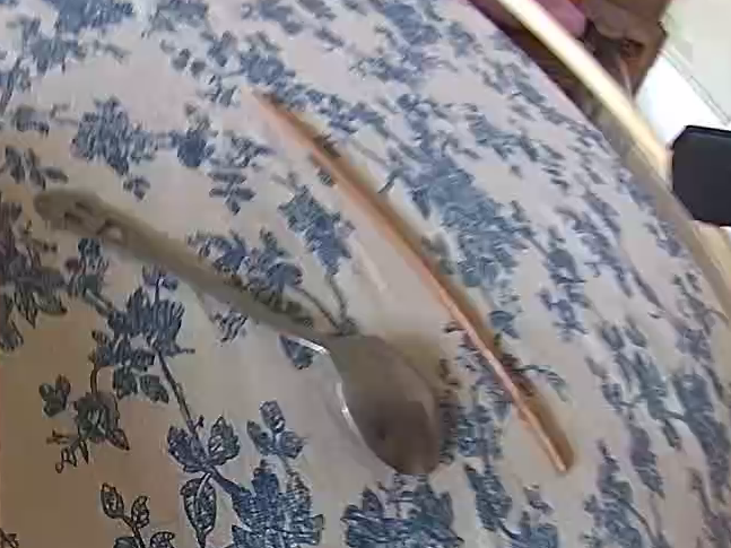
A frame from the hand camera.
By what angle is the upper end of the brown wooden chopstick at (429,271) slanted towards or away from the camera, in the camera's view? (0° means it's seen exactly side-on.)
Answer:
away by 17 degrees
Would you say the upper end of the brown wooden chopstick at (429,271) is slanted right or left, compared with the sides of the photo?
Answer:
left
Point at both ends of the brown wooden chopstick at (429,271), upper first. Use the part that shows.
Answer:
(262,94) and (567,470)
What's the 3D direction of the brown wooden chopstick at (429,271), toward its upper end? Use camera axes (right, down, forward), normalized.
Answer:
[-0.61, -0.72, 0.31]
